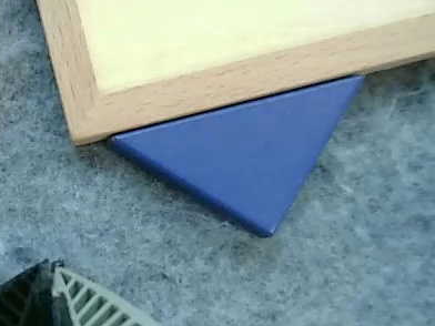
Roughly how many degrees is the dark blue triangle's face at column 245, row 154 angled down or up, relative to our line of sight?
10° up
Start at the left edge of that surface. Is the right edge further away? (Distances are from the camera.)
yes
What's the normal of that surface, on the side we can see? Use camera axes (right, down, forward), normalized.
(0.23, -0.16, -0.96)
